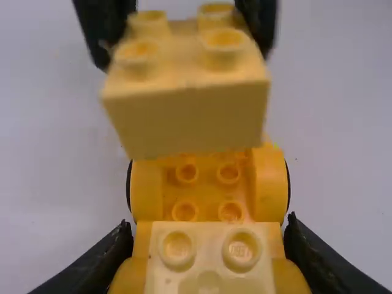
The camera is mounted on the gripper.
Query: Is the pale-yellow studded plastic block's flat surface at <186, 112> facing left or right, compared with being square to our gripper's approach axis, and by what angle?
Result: right by 3°
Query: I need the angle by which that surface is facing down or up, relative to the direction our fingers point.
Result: down by 21°
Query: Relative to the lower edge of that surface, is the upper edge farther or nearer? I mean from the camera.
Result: nearer
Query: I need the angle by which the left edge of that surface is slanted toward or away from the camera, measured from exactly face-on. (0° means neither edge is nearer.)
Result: 0°
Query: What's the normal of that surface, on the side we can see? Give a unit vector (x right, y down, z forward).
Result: [0.03, 0.73, -0.69]
